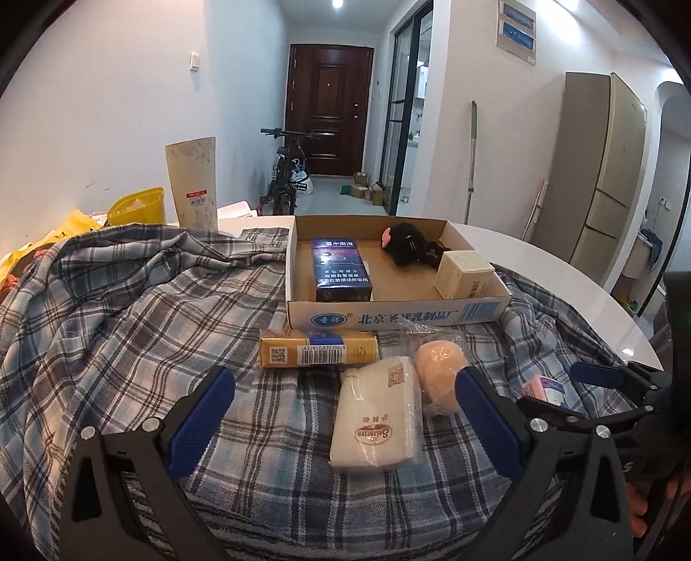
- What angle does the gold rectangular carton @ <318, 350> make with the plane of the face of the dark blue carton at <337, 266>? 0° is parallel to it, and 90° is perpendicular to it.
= 8 degrees
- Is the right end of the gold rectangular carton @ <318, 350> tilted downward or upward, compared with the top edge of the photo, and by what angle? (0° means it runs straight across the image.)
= Up by 1 degree
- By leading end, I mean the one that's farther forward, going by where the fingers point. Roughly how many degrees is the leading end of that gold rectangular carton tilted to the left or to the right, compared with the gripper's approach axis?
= Right by 74 degrees
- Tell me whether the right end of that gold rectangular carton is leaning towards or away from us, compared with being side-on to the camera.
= Away
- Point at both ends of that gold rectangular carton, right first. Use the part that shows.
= <378, 349> and <258, 350>
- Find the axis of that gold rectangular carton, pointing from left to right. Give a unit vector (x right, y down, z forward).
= x=0.95, y=0.05, z=0.30
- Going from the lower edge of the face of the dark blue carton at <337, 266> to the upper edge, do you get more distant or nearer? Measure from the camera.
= More distant
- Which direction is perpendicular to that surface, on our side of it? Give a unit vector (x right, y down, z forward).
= x=0.08, y=-0.81, z=-0.58
